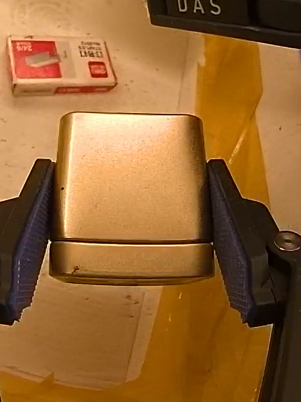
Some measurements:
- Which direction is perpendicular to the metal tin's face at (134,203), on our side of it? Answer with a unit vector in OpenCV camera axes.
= [0.08, -0.18, -0.98]
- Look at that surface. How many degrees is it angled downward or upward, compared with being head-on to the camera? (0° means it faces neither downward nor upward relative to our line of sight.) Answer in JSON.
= {"direction": "up", "degrees": 10}
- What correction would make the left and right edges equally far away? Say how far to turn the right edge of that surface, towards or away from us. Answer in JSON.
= {"turn": "towards", "degrees": 2}
